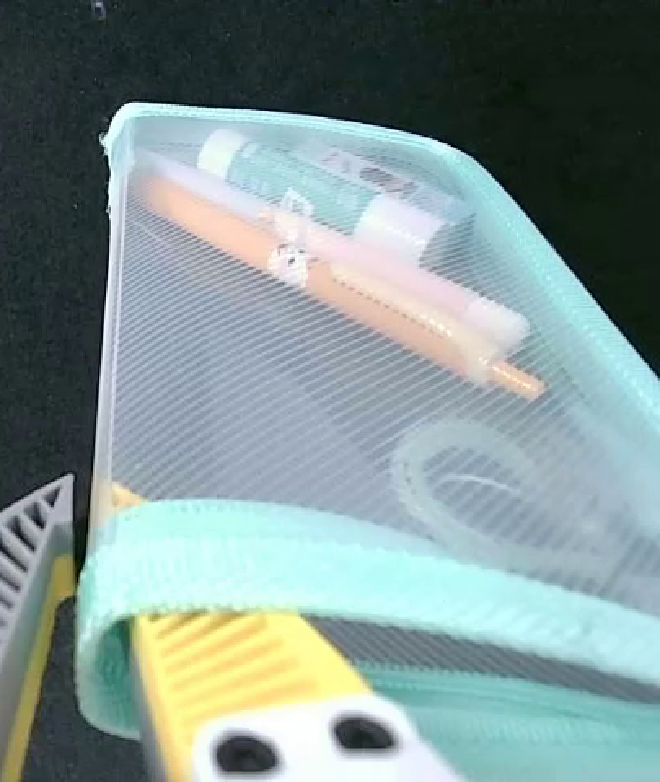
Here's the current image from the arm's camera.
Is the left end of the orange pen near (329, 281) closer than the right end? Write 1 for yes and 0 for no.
0

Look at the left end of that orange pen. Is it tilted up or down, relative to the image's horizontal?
Up

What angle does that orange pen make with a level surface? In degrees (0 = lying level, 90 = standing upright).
16 degrees

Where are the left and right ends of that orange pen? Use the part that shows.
(138, 183) and (543, 391)

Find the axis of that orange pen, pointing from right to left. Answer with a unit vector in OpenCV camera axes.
(-0.86, -0.50, 0.08)

